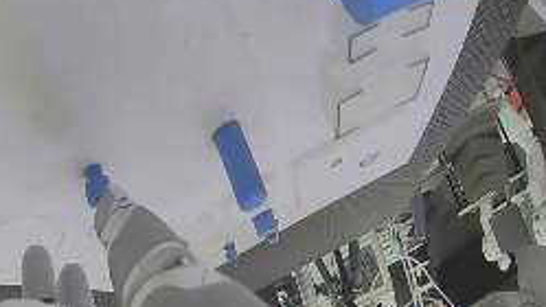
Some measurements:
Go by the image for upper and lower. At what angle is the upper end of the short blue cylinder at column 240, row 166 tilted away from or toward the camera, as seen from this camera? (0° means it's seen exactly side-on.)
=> 28 degrees away
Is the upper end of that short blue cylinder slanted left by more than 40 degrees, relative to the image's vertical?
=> No
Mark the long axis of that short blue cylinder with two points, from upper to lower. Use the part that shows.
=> column 223, row 124 and column 257, row 208
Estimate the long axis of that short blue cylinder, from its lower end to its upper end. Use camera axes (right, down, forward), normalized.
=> [-0.43, -0.78, 0.45]
